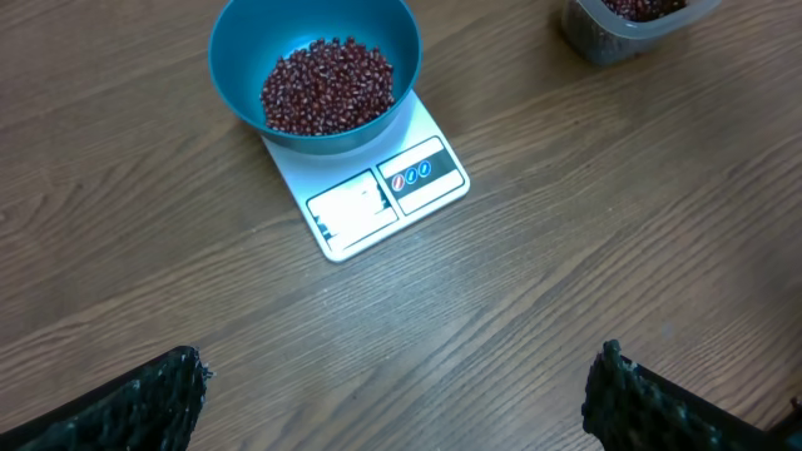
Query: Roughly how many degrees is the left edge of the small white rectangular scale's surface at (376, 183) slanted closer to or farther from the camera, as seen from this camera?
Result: 2° closer
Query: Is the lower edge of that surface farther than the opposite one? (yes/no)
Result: No
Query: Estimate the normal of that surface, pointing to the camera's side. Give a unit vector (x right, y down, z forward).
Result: [0.09, -0.20, -0.97]
